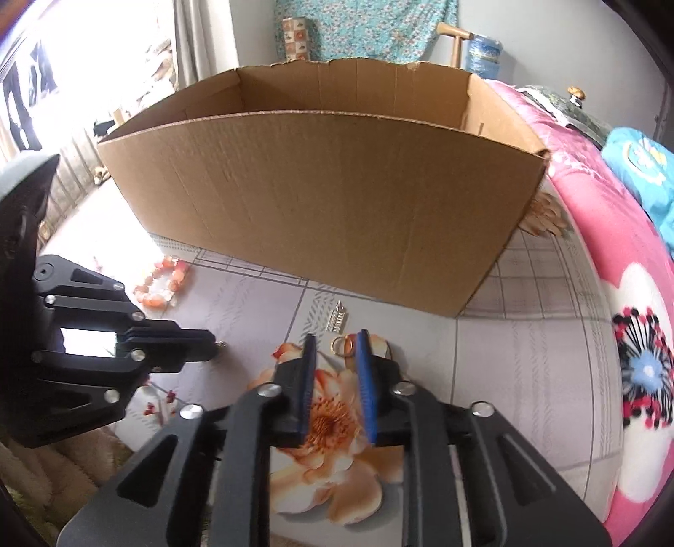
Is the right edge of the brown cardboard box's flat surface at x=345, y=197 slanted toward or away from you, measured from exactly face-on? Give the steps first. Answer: Normal (right, down, forward): [-0.34, 0.79, -0.51]
Result: Toward.
